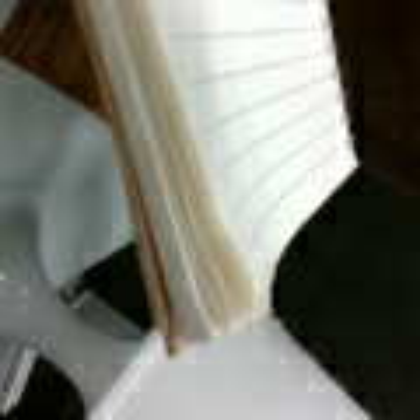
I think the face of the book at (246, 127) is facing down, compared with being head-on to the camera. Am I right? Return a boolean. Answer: false
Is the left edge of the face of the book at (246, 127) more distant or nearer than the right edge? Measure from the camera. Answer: nearer
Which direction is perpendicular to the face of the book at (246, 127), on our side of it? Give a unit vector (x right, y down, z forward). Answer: (0.88, -0.11, -0.46)
